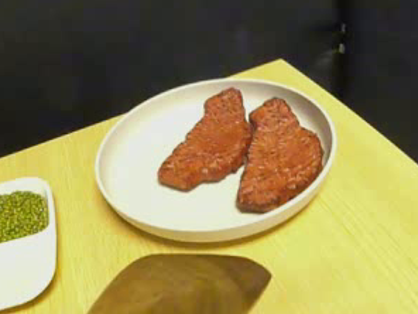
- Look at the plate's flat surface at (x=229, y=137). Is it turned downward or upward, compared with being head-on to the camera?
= Up
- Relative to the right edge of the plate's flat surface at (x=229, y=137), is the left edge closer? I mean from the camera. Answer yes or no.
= No
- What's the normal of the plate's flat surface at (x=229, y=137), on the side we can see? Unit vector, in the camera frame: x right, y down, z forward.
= (-0.27, -0.72, -0.64)
